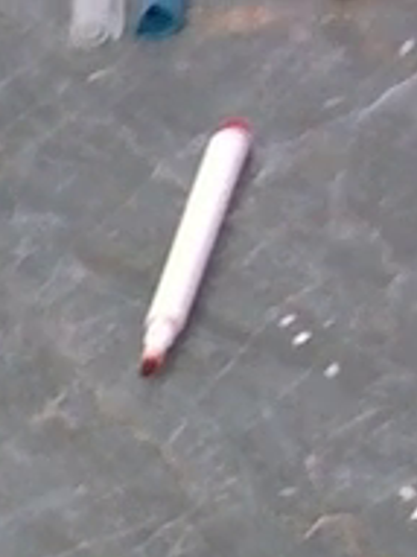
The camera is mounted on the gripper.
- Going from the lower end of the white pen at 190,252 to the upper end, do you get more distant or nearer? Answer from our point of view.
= more distant
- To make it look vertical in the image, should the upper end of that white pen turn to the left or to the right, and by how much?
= turn it 20° left
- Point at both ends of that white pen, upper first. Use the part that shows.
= 237,120 and 147,375
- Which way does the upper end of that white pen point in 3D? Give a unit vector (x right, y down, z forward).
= (0.17, -0.71, 0.68)
